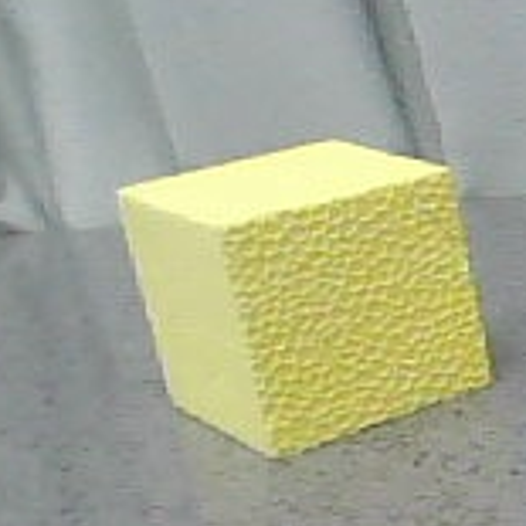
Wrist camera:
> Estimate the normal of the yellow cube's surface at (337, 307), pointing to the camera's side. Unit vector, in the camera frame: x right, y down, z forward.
(0.40, 0.17, -0.90)
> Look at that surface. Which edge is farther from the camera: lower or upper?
The lower edge
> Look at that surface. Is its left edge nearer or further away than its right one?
Nearer
